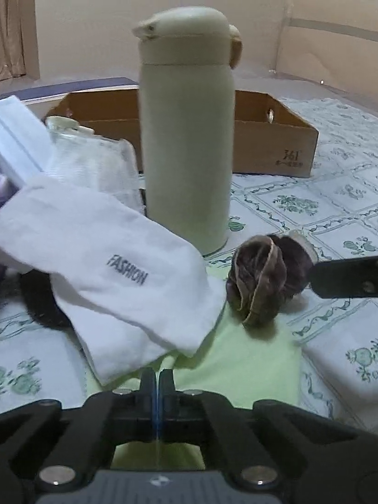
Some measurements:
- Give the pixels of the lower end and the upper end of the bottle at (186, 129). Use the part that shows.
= (189, 254) and (180, 7)
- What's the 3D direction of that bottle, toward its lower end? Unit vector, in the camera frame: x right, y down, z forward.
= (0.01, 0.83, 0.55)
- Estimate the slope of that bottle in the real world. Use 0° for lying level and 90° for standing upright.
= 86°
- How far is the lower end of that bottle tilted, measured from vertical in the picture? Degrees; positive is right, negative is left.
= 2
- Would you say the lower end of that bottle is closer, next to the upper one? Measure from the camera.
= no
